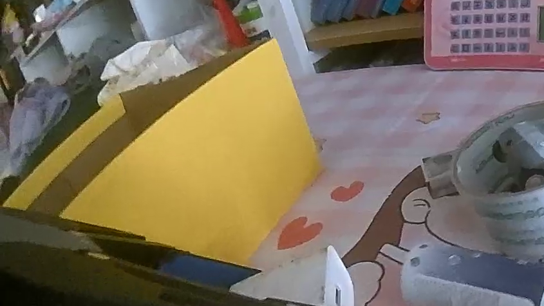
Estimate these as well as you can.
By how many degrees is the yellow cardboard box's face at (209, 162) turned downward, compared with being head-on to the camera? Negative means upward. -3
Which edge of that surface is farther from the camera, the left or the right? right
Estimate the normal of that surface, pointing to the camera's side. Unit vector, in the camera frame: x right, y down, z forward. (0.72, -0.03, -0.70)
